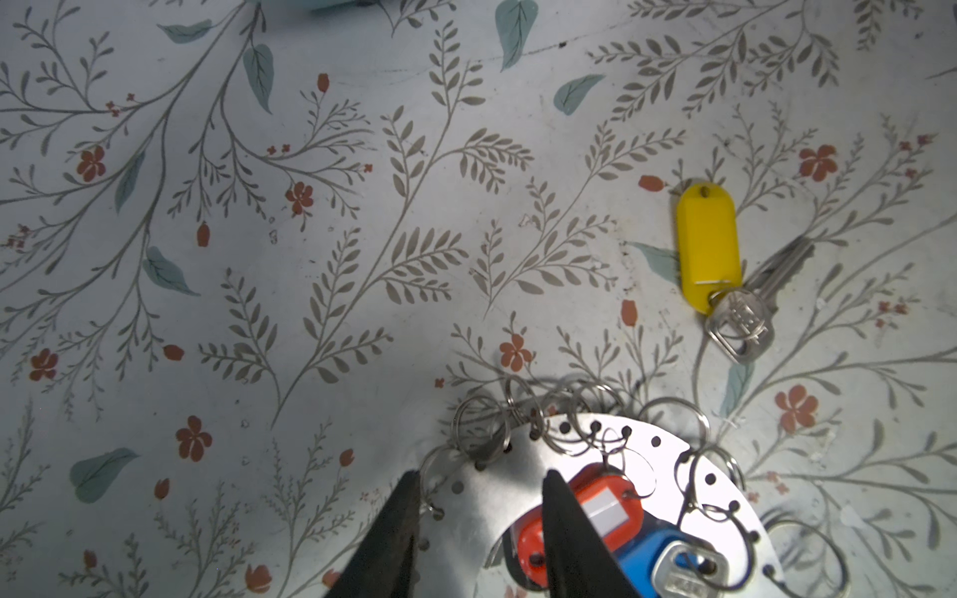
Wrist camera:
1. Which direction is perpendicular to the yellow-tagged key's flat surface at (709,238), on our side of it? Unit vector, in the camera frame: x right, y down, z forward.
x=0.00, y=-0.07, z=-1.00
